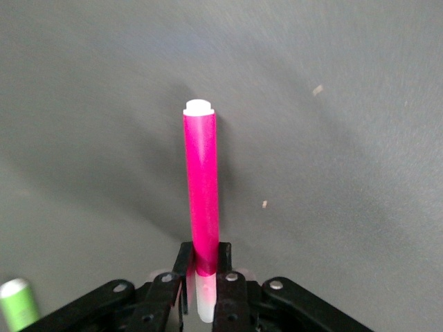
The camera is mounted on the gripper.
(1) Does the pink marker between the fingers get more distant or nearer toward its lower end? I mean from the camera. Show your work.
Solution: Ends: lower (209, 322); upper (198, 99)
Axis, upper to lower (right, down, forward): [0.02, 0.95, 0.32]
Result: More distant.
